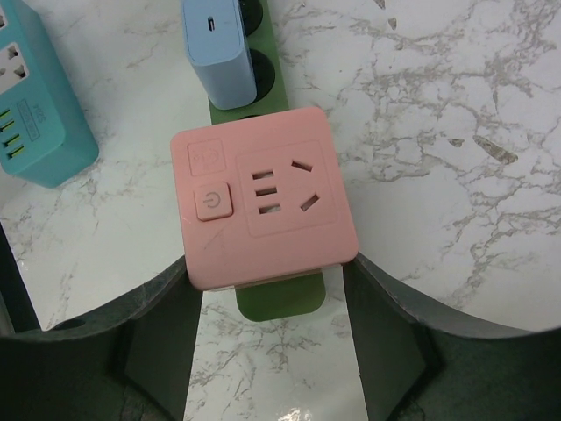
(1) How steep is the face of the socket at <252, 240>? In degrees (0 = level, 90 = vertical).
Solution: 8 degrees.
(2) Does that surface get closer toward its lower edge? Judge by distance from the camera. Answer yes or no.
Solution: Yes.
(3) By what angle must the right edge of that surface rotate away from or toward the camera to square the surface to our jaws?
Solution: Turn it 1 degree away from the camera.
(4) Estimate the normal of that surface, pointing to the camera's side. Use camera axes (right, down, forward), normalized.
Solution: [-0.02, -0.25, -0.97]
